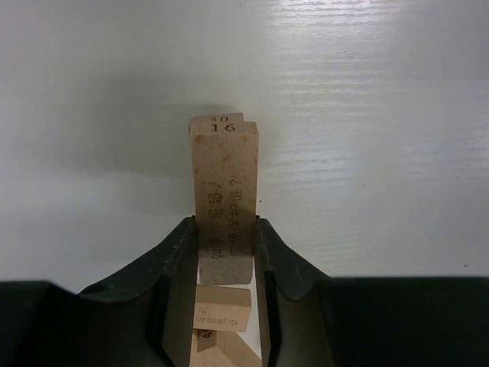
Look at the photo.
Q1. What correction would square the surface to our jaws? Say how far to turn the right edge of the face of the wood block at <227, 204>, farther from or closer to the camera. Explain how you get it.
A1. Normal (right, down, forward): x=0.01, y=0.47, z=-0.88
Line between the fingertips: x=1.00, y=-0.01, z=0.01
Result: 0°

